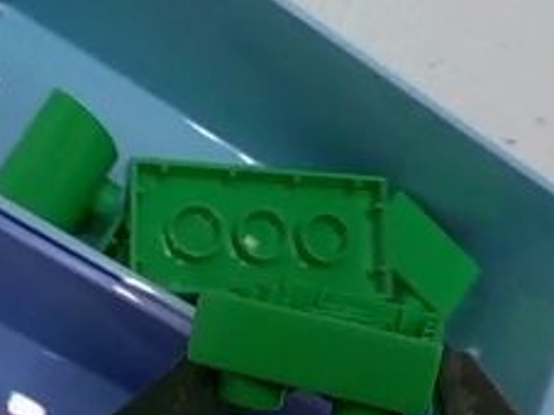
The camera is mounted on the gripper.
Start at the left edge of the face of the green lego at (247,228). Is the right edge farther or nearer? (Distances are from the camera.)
farther
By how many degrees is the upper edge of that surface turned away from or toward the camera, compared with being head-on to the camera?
away from the camera by 12 degrees
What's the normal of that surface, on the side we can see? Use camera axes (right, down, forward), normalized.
(0.32, -0.22, -0.92)
